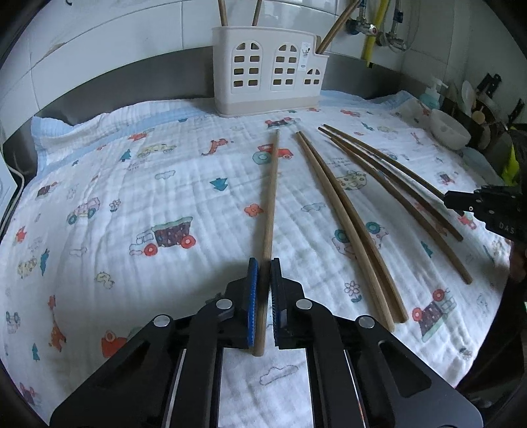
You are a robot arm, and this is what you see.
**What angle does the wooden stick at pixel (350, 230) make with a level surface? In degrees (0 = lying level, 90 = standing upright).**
1°.

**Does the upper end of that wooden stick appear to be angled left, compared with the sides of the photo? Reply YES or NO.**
YES

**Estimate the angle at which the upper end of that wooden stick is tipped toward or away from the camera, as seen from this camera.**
35° away from the camera.

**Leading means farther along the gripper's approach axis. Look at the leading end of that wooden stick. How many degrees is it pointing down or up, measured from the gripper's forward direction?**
35° up.

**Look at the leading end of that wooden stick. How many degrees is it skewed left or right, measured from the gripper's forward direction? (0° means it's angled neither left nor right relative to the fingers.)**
12° left.

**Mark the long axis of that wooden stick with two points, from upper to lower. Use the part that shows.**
(296, 133) and (390, 332)

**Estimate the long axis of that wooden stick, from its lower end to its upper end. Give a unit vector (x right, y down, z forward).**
(-0.17, -0.77, 0.62)

